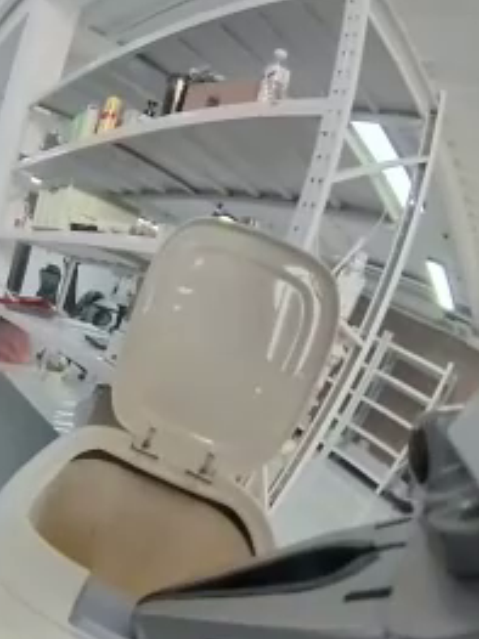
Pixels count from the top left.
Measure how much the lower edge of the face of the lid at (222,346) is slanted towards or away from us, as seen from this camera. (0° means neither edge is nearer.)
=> 0°
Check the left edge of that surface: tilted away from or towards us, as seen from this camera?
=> towards us
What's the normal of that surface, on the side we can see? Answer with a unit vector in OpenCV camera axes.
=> (0.23, -0.07, -0.97)
